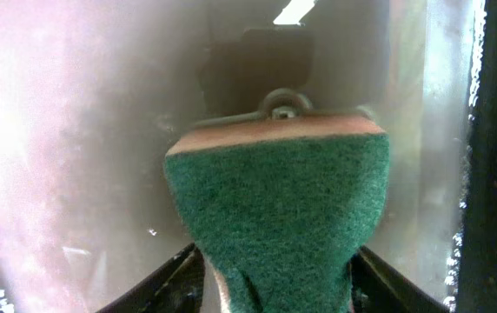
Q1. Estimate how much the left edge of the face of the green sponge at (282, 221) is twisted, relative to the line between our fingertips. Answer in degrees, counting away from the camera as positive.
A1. -2

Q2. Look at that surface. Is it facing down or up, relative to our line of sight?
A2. Down.

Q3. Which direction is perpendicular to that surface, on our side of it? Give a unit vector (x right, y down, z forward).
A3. x=-0.07, y=0.28, z=-0.96

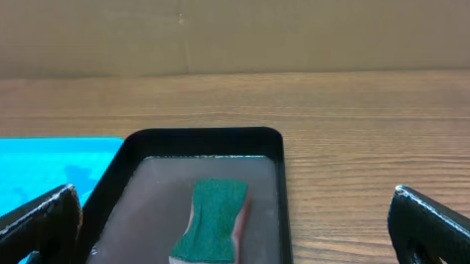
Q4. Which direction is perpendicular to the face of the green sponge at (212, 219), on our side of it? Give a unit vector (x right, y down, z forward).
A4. x=-0.07, y=-0.82, z=-0.57

